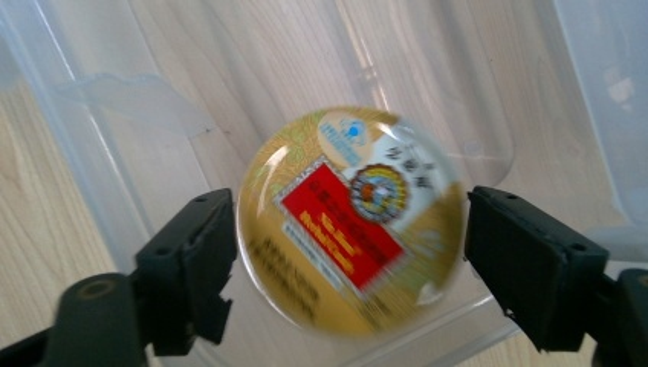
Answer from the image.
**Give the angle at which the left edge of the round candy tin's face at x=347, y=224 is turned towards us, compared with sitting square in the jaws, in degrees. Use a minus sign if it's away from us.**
1

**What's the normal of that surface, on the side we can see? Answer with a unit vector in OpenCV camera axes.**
[0.03, -0.05, -1.00]

